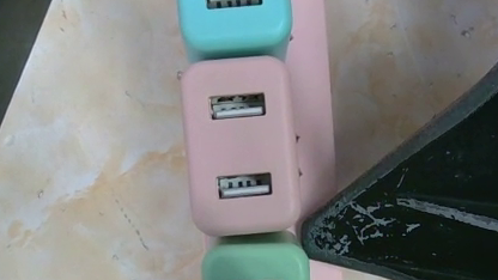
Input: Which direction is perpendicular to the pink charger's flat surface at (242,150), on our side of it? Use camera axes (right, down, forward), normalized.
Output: [0.01, -0.09, -1.00]
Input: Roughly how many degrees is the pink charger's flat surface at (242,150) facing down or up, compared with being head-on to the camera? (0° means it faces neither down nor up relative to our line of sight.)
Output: 4 degrees up.
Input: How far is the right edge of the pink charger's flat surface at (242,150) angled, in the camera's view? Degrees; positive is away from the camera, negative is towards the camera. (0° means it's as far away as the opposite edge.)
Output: 0
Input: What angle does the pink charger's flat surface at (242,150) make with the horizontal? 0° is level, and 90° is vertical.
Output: 0 degrees.
